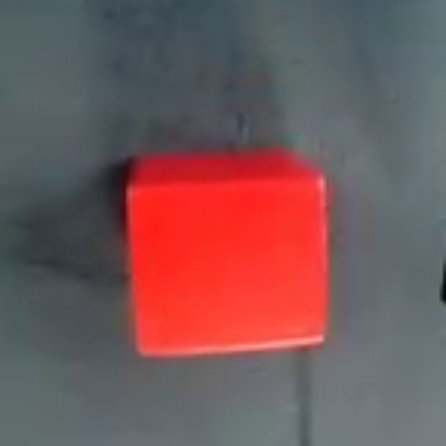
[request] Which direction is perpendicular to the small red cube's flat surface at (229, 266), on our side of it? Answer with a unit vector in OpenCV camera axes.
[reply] x=0.08, y=0.20, z=-0.98
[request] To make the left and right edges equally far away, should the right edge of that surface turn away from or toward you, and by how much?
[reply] Turn it 5 degrees toward me.
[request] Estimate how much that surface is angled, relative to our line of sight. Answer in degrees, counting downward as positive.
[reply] 16
